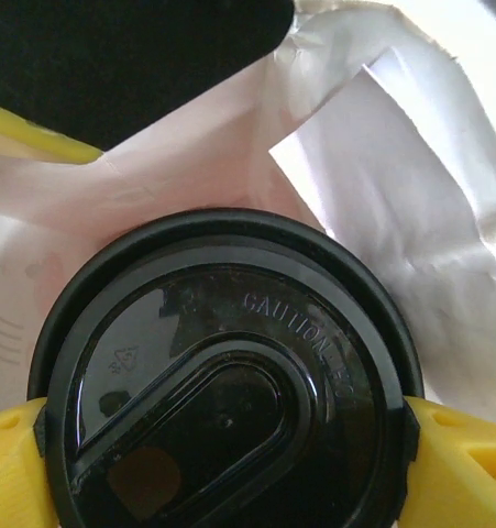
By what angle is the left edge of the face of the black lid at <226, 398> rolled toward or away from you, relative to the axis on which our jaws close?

toward by 1°

